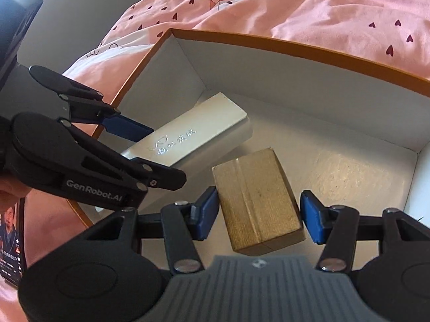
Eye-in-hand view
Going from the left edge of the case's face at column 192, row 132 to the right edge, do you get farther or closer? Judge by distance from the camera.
Closer

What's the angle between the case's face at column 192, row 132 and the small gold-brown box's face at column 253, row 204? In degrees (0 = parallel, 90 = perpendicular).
10°

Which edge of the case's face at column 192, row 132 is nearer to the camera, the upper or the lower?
The lower edge

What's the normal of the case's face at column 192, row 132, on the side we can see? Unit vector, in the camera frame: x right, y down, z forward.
[-0.23, -0.51, -0.83]

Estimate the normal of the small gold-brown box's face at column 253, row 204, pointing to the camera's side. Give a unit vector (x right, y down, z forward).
[-0.34, -0.38, -0.86]

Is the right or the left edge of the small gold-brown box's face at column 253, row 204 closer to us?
The right edge

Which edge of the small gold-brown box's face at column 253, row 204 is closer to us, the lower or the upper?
The lower edge

